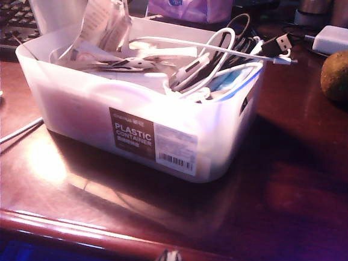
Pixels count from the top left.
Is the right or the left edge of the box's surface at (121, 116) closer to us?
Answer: right
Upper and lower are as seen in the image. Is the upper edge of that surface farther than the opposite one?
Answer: no
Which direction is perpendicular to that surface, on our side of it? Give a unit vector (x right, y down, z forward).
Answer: (-0.48, 0.53, -0.70)
